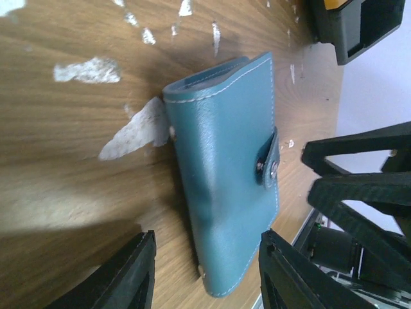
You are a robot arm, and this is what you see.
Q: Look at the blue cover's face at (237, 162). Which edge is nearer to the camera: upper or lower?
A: Upper.
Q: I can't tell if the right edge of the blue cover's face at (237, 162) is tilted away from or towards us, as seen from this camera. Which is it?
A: Away.
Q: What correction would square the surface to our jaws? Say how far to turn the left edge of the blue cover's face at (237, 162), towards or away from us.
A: Turn it away from us by 56°.
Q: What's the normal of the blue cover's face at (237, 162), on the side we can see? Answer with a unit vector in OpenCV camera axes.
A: (0.83, 0.16, -0.54)
